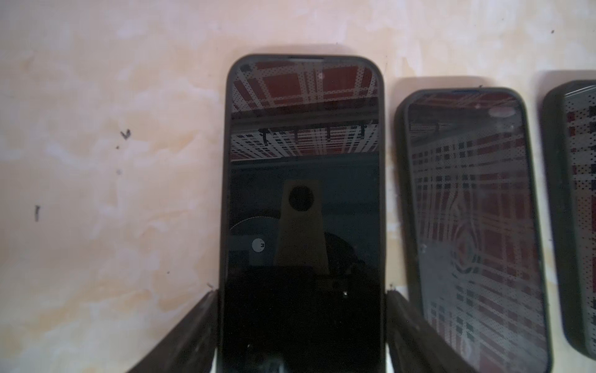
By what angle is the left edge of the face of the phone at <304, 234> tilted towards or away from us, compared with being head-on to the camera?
7° towards.
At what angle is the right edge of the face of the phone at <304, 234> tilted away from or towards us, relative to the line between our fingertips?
6° away.
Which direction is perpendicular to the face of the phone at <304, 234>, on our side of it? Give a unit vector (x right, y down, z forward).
x=0.09, y=-0.07, z=-0.99
